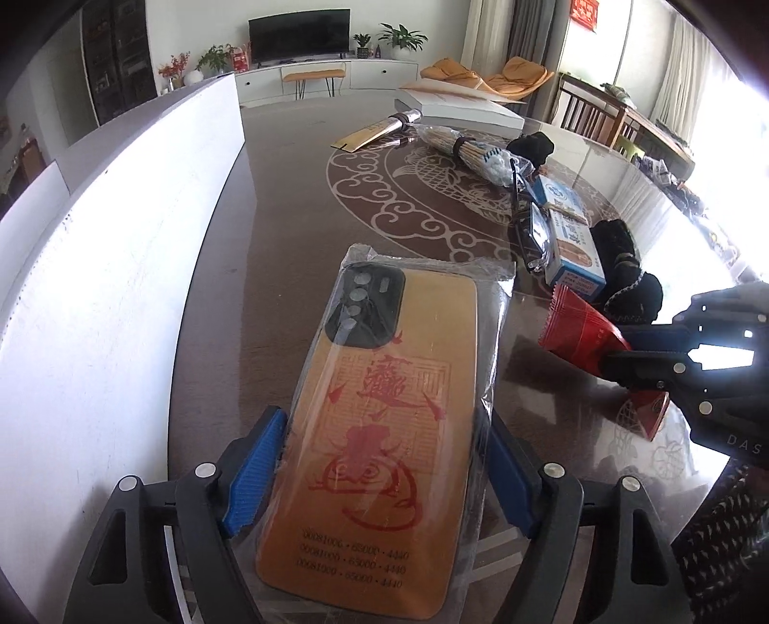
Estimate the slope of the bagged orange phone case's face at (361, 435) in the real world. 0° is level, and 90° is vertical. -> 3 degrees
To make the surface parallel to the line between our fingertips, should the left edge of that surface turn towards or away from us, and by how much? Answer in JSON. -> {"turn": "towards", "degrees": 1}
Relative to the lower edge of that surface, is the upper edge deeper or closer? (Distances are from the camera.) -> deeper
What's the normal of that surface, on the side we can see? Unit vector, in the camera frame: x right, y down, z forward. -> [0.02, -0.60, -0.80]
